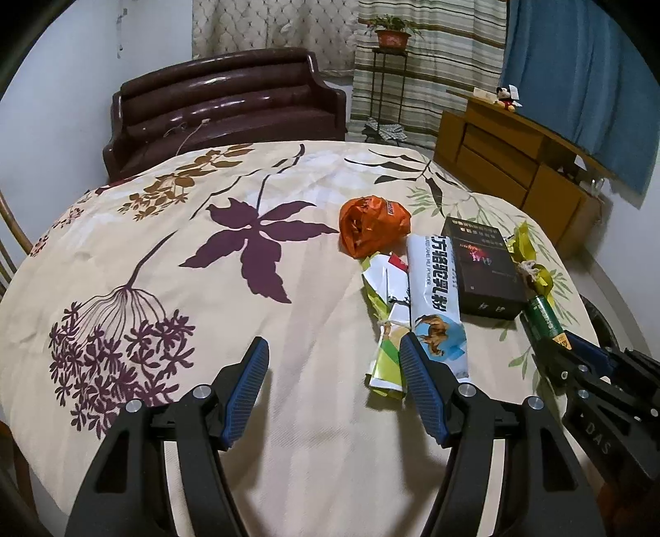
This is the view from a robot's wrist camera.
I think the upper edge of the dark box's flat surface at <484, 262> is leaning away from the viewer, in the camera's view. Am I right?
yes
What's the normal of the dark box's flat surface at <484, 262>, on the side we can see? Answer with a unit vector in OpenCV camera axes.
x=0.02, y=-0.70, z=-0.71
